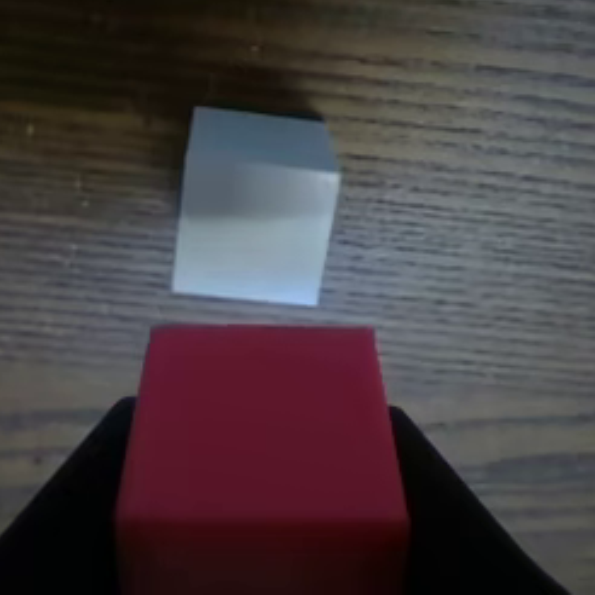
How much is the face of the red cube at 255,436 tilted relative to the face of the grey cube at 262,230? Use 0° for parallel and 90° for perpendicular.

83 degrees

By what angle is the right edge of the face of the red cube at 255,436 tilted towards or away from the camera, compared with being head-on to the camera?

Away from the camera by 3 degrees

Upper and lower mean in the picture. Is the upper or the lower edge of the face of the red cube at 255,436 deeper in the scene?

The upper edge

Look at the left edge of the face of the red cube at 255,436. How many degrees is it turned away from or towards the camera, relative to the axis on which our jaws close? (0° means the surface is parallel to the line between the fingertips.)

Towards the camera by 1 degree

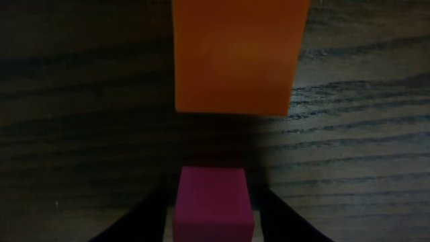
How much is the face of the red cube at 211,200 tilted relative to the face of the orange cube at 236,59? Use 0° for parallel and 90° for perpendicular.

89 degrees

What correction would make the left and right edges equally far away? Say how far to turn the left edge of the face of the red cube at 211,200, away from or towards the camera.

Turn it away from the camera by 3 degrees

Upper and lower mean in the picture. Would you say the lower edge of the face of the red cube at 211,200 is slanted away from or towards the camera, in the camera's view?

Towards the camera

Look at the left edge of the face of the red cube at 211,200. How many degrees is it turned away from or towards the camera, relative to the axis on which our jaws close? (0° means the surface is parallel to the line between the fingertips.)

Towards the camera by 1 degree

